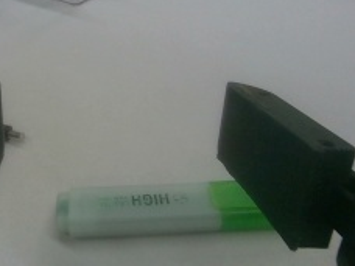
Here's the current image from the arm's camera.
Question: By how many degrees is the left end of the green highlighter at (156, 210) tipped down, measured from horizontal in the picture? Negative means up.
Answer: 2

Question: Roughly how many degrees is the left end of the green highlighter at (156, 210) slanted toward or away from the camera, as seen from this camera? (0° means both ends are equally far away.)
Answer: 7 degrees toward

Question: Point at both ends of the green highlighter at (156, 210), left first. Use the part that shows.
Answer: (56, 213) and (267, 207)

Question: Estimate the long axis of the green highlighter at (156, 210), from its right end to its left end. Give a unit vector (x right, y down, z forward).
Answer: (-0.98, 0.06, -0.19)

